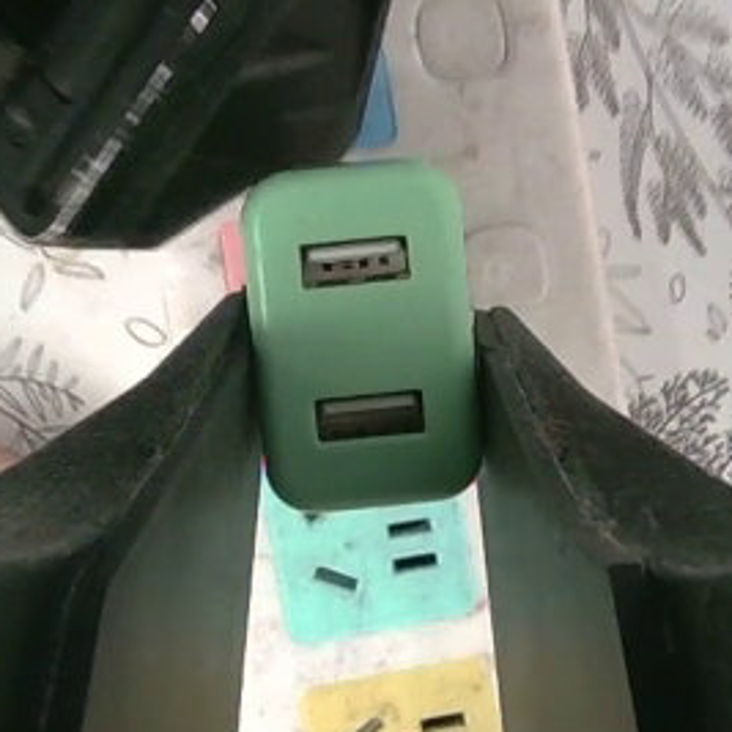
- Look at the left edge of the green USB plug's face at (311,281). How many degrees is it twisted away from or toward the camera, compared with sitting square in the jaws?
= Away from the camera by 2 degrees
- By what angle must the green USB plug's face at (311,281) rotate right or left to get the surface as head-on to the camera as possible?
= Turn it right by 6 degrees
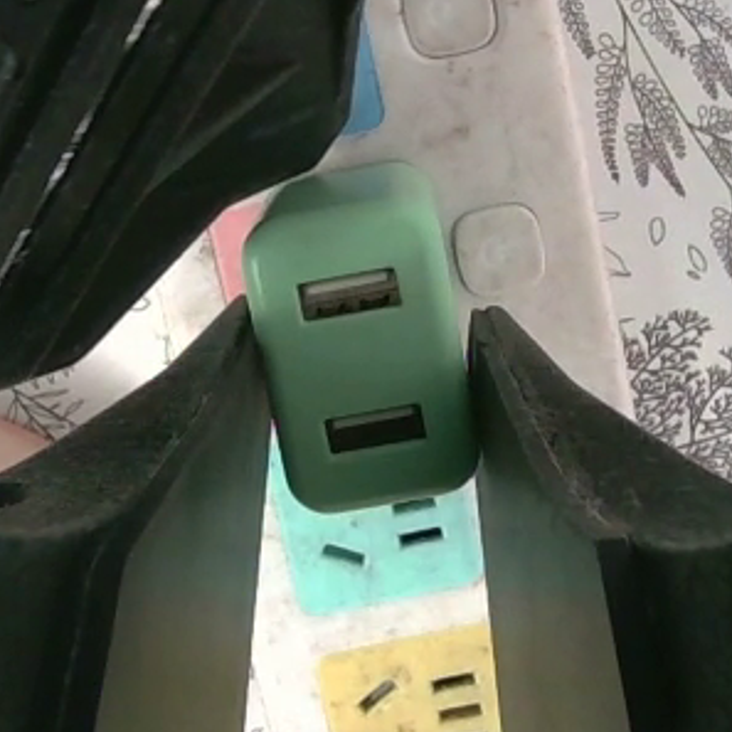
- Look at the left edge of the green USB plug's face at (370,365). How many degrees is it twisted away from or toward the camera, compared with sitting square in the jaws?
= Toward the camera by 2 degrees
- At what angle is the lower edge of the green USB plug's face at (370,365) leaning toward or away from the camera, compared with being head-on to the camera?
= Away from the camera by 17 degrees
